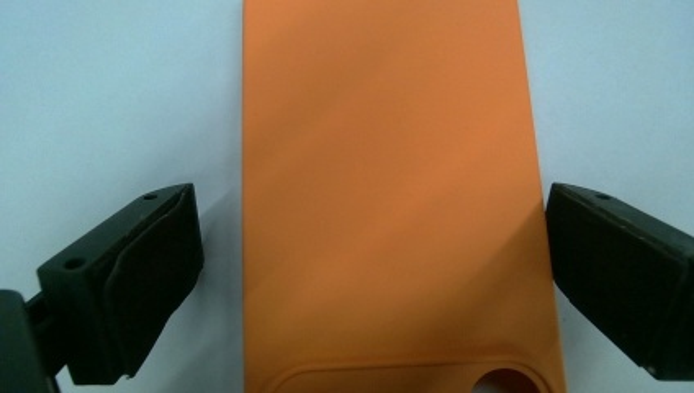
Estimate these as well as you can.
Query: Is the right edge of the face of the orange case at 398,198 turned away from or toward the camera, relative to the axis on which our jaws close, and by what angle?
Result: 1 degree away
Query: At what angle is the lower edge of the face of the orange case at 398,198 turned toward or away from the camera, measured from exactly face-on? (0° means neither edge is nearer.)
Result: 8 degrees toward
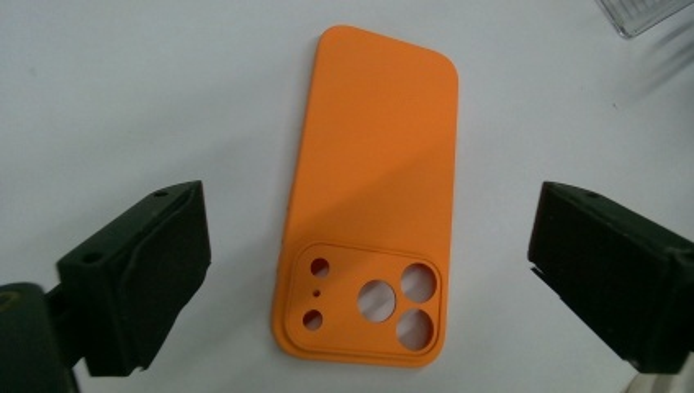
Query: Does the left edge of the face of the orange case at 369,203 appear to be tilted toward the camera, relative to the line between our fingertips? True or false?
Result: True
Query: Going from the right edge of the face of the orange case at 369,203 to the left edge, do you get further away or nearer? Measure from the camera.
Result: Nearer
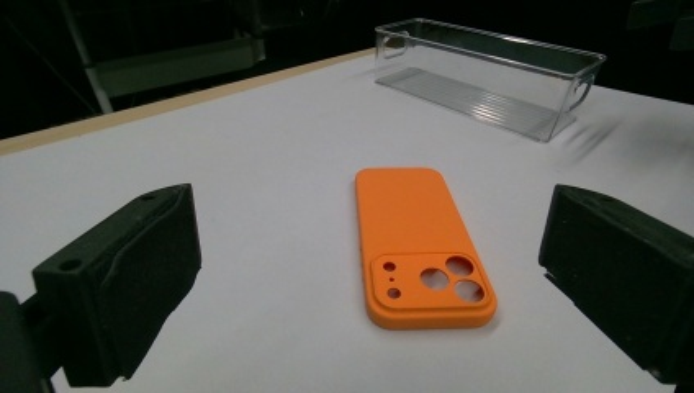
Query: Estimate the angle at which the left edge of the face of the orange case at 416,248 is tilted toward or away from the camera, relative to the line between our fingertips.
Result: 1 degree toward
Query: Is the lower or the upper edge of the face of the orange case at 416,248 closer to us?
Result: Lower
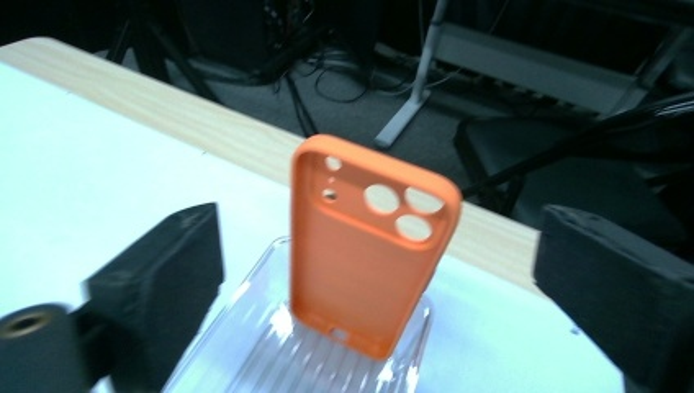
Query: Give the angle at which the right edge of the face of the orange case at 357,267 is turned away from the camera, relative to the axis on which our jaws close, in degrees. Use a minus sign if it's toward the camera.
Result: -24
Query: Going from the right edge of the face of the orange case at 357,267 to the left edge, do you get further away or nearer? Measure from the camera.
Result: Further away
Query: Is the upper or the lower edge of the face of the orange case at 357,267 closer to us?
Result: Upper
